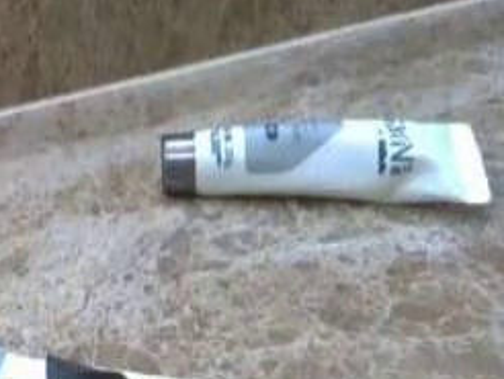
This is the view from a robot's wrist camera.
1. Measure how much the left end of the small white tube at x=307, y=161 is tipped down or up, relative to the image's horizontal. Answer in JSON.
{"direction": "none", "degrees": 0}
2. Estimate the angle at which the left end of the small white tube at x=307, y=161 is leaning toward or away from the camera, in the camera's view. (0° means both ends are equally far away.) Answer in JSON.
{"direction": "toward", "degrees": 9}
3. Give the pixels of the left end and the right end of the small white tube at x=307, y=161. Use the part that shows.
x=162, y=162 and x=490, y=160
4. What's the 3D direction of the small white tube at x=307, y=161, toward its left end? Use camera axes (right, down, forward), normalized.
x=-1.00, y=0.00, z=-0.10
